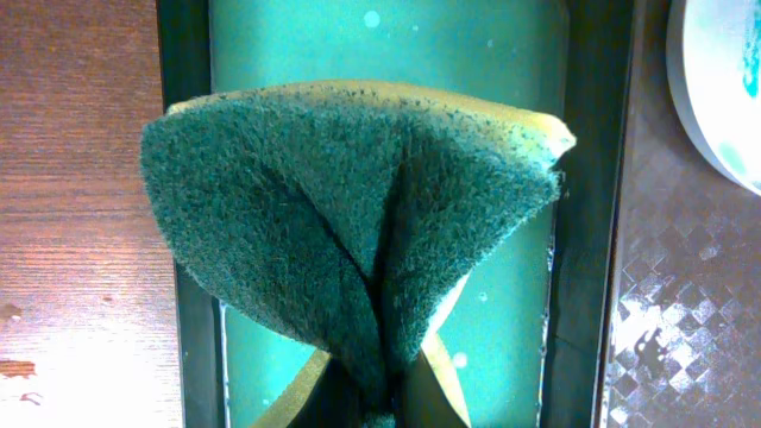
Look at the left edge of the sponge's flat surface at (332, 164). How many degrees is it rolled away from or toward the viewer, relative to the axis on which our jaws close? 1 degree away
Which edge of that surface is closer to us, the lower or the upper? upper
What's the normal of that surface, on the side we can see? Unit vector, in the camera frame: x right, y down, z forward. [-0.03, 0.27, -0.96]
